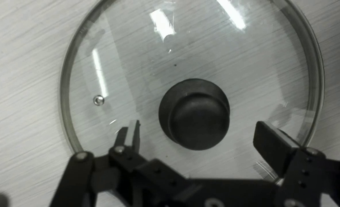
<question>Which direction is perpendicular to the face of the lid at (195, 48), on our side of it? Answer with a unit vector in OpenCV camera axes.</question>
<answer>(0.05, 0.25, -0.97)</answer>
